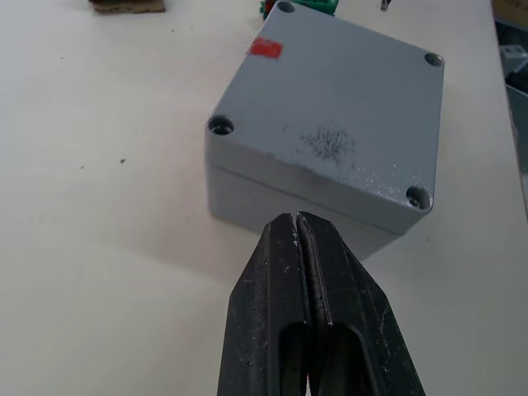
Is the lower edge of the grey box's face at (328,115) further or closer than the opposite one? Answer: closer
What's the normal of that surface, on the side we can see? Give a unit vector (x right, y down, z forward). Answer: (0.14, -0.48, -0.87)
